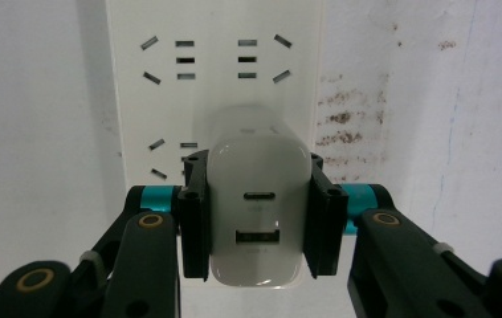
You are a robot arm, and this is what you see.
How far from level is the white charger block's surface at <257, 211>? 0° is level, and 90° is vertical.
1 degree.
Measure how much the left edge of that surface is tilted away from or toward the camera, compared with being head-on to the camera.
8 degrees toward.
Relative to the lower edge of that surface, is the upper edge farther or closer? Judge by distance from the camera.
Closer.
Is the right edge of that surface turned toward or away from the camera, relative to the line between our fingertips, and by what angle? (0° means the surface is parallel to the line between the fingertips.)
0 degrees.
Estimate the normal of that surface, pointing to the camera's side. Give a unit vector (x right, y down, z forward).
x=0.10, y=0.26, z=-0.96
